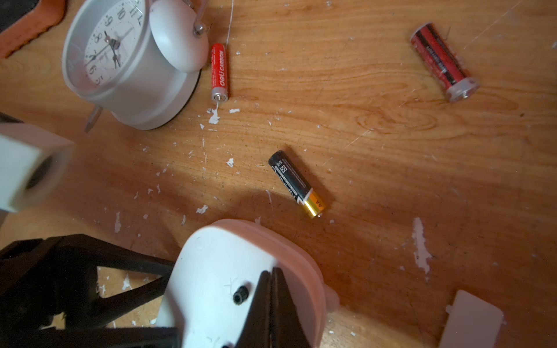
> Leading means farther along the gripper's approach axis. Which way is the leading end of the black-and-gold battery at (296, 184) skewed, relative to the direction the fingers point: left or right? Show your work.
Ends: upper (272, 155); lower (321, 214)
Axis, lower to upper (right, down, forward): (-0.63, -0.72, 0.30)
Fingers: (-0.02, -0.46, 0.89)
Result: Left.
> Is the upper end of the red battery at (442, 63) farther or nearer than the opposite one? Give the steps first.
Ends: upper (417, 29); lower (467, 97)
Axis, lower to upper (right, down, forward): (-0.35, -0.90, 0.26)
Result: Farther.
